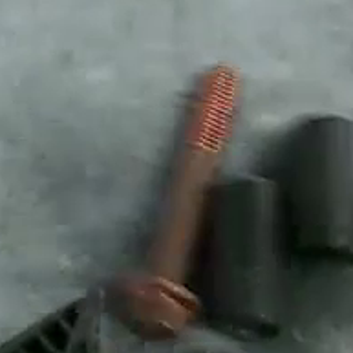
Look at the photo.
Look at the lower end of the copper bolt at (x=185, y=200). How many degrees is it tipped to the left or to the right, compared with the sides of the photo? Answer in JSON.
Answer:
{"direction": "left", "degrees": 16}
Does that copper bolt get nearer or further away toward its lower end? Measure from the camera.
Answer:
Nearer.
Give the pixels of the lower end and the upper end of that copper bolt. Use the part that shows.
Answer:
(x=147, y=335) and (x=223, y=65)
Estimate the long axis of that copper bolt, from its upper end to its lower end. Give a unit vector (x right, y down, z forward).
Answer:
(-0.24, 0.82, -0.53)
